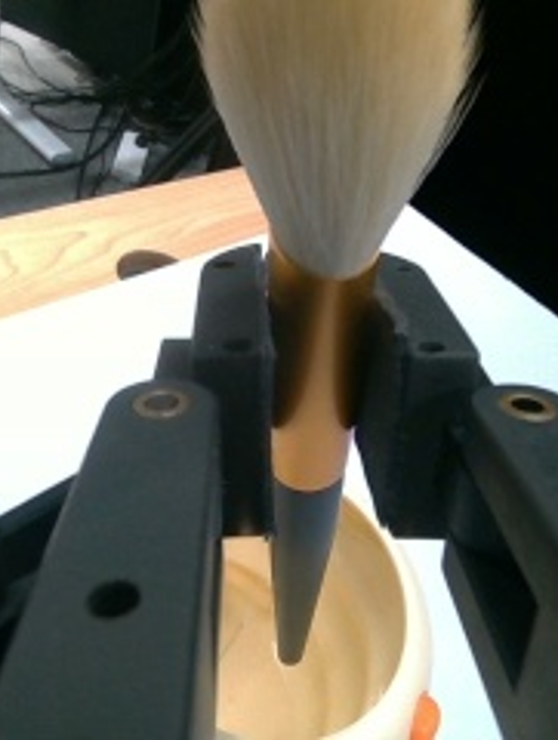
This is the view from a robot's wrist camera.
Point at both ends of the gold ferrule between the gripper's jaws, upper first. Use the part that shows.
(321, 245) and (311, 492)

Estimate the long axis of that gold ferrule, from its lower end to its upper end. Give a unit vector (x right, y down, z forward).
x=0.01, y=-0.86, z=-0.51

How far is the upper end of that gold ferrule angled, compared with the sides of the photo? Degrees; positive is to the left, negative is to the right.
-2

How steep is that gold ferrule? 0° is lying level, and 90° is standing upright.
68 degrees.

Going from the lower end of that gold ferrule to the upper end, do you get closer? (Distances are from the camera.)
Yes.

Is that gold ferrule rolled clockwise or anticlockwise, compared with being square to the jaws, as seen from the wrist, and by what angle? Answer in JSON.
{"direction": "none", "degrees": 0}

